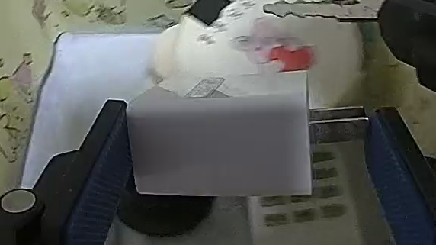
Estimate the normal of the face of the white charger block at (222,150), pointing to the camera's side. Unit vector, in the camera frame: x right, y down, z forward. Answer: [-0.19, 0.39, -0.90]
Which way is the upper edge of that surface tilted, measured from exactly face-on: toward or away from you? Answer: toward me
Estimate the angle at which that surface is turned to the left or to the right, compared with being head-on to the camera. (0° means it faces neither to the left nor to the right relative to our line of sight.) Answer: to the left by 11°
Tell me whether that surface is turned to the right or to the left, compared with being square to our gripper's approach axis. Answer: to the left
